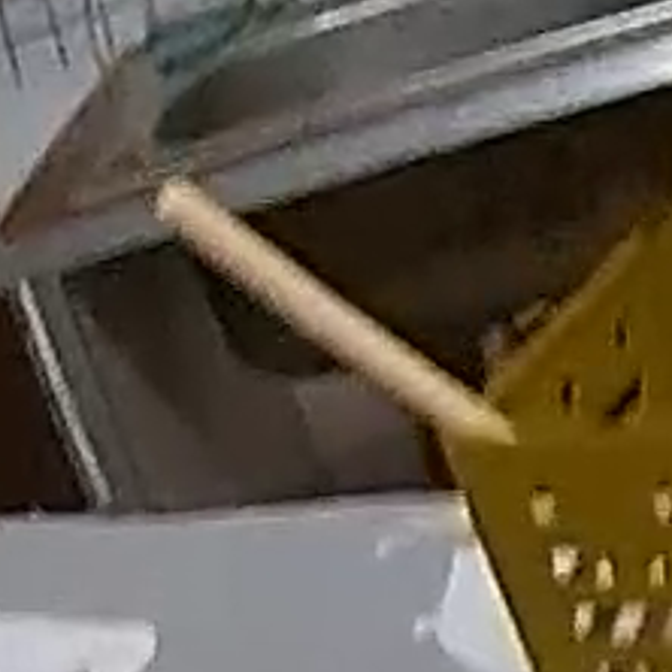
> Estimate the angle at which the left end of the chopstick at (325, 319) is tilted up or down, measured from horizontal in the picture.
36 degrees up
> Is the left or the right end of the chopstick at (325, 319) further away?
right
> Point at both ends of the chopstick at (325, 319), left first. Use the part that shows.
(150, 186) and (506, 447)
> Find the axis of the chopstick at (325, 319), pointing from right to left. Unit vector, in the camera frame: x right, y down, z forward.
[-0.80, -0.53, -0.26]
